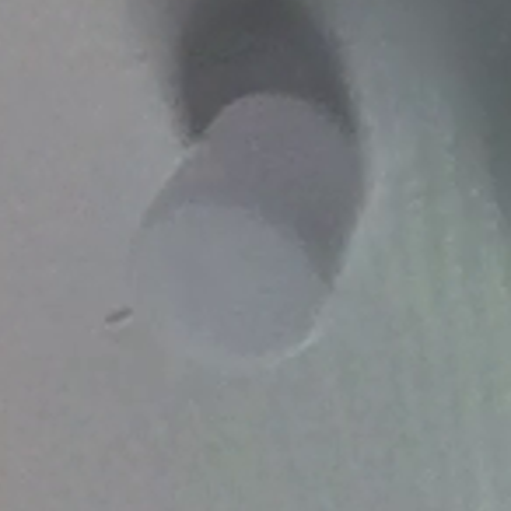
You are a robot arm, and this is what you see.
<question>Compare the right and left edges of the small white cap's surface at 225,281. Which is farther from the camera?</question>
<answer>Left</answer>
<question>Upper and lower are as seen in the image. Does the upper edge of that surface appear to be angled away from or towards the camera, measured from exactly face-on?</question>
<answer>Towards</answer>
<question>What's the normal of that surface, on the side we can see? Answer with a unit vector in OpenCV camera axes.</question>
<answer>[-0.31, 0.50, -0.81]</answer>
